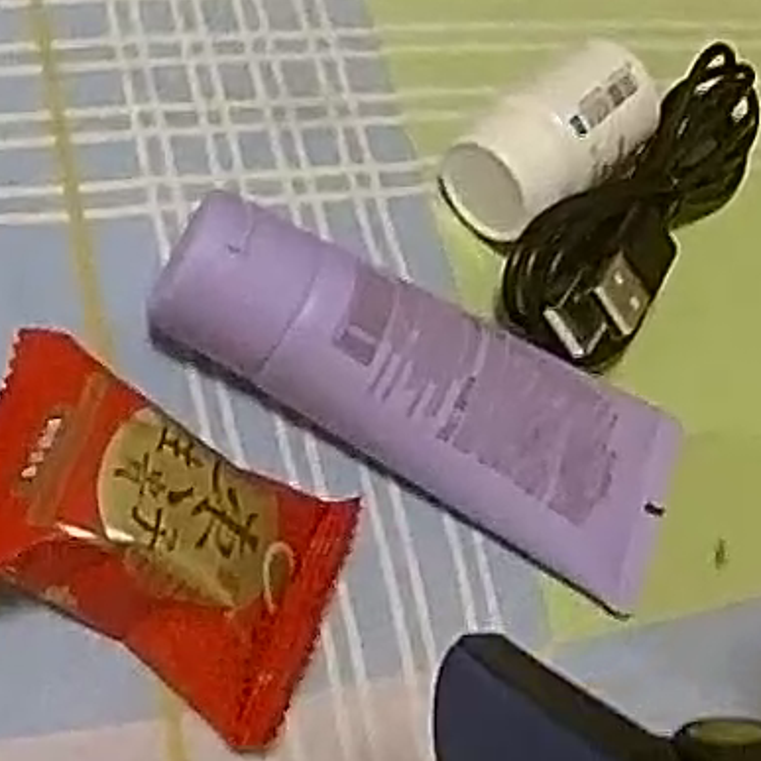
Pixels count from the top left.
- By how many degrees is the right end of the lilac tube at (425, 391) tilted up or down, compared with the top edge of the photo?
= 29 degrees down
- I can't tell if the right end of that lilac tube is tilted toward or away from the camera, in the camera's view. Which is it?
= away from the camera
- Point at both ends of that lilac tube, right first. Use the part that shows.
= (676, 534) and (170, 250)
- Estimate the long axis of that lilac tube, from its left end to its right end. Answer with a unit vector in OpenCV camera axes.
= x=0.83, y=0.46, z=0.33
